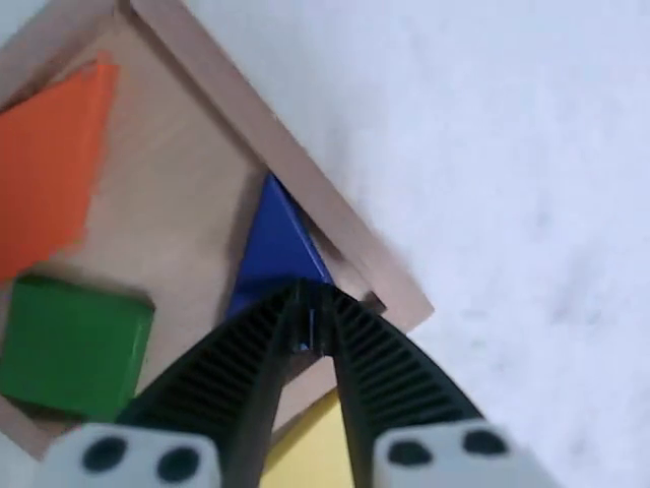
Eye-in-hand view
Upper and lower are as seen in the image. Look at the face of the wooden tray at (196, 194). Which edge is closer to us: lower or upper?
upper
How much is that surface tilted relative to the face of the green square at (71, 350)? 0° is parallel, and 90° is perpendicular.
3 degrees
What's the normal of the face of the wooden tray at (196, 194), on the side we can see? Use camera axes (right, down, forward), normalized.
[-0.05, 0.26, -0.96]
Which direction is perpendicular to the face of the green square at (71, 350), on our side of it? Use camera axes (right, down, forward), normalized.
[0.00, 0.22, -0.98]
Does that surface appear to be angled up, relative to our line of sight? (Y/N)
N
